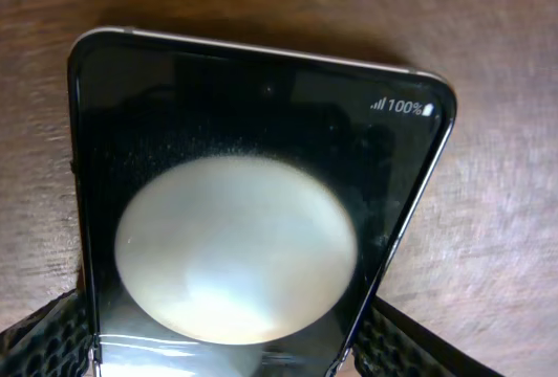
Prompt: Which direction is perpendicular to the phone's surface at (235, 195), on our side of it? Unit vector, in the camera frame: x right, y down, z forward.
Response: (0.13, 0.38, -0.92)

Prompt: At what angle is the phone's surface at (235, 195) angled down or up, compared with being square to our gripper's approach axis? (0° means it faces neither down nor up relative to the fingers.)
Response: 4° up

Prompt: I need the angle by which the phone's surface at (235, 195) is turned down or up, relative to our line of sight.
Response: 23° down

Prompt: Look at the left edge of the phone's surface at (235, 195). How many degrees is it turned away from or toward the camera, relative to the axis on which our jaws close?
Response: 0°

